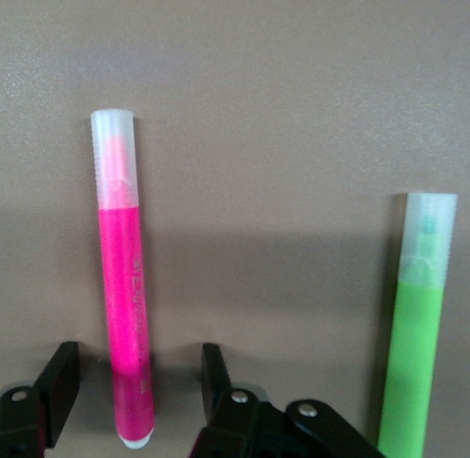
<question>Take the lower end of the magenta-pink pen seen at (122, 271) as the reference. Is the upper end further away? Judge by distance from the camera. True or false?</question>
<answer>false</answer>
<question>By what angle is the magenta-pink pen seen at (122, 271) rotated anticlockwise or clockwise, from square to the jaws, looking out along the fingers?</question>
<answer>3 degrees anticlockwise</answer>
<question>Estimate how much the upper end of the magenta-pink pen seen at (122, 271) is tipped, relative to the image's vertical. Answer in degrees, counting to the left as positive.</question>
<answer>4</answer>
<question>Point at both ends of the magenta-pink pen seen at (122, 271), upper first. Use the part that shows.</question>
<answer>(111, 109) and (136, 448)</answer>
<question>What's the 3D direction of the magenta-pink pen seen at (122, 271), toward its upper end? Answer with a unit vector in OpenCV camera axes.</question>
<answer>[-0.04, -0.99, -0.10]</answer>
